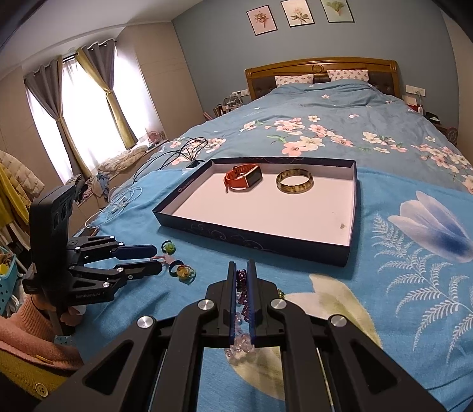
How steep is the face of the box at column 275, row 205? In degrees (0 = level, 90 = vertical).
0 degrees
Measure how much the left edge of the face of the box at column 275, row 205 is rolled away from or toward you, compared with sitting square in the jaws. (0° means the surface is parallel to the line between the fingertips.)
16 degrees away
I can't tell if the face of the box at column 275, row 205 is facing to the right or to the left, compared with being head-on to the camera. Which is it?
Left
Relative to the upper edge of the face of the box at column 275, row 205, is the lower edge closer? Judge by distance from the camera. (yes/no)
Yes
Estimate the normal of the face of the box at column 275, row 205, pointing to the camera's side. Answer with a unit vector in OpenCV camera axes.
(-0.28, -0.77, -0.57)
